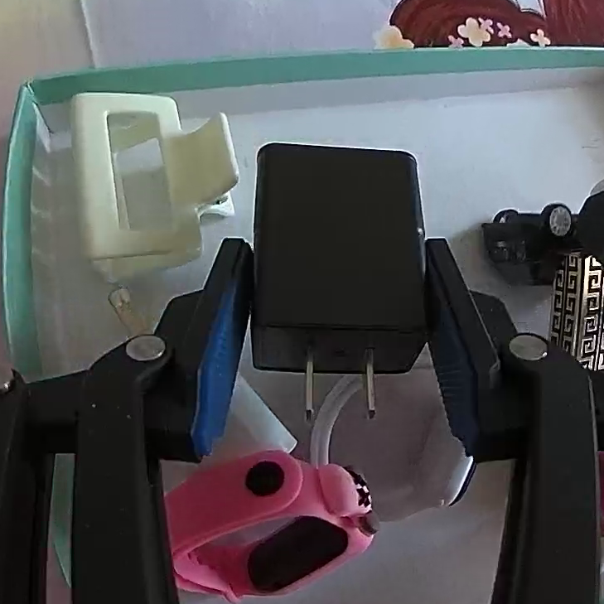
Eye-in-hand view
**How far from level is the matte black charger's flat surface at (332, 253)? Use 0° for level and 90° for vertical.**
11°

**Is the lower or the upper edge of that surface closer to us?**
the lower edge

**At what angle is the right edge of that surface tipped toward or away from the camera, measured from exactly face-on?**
away from the camera by 7°

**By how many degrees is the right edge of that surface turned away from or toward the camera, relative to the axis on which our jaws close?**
away from the camera by 5°

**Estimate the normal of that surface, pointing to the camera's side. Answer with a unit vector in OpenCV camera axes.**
(0.06, -0.31, -0.95)

